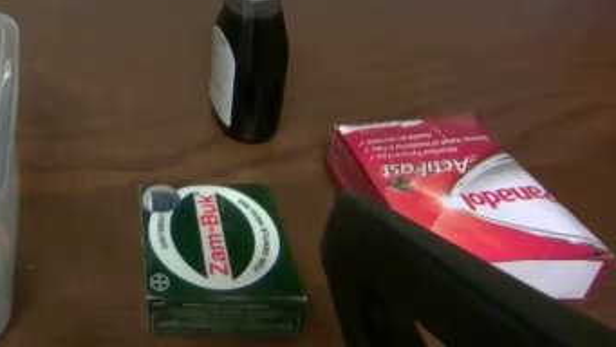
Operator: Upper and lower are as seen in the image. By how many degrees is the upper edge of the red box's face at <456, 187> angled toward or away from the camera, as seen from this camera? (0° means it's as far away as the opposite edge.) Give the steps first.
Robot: Normal (right, down, forward): x=0.15, y=-0.69, z=-0.70
Result: 46° away
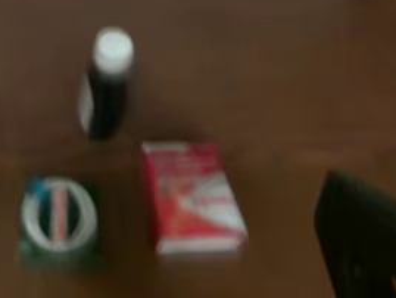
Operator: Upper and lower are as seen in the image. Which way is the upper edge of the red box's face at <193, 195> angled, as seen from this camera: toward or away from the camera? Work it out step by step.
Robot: Normal (right, down, forward): x=0.30, y=-0.49, z=-0.82
Result: Away
